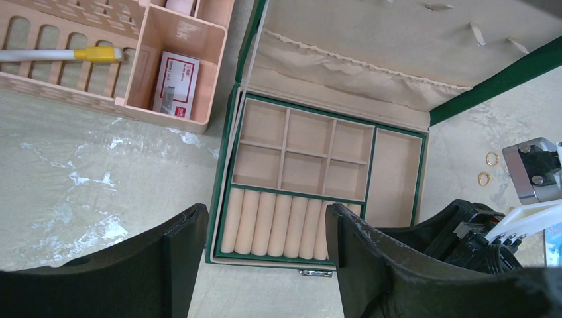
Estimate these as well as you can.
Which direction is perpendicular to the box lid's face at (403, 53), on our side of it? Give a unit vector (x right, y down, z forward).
(-0.06, 0.94, -0.32)
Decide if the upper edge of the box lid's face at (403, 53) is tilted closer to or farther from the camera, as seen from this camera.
Closer to the camera
